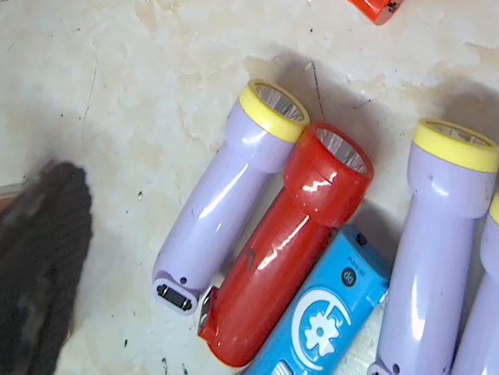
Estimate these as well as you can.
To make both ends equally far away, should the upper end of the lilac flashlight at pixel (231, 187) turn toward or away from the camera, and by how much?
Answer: Turn it 30° away from the camera.
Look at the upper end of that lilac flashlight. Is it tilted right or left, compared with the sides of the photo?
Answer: Right.
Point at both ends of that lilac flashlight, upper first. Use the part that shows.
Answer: (286, 91) and (164, 302)
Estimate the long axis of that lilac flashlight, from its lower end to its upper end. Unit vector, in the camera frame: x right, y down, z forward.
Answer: [0.48, -0.73, -0.47]
